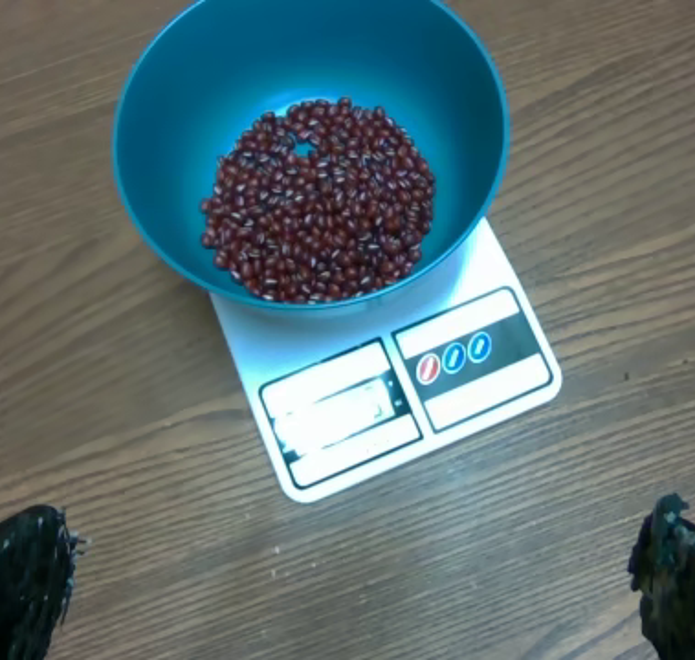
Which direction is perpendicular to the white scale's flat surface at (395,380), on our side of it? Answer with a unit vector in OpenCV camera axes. x=-0.01, y=-0.18, z=-0.98
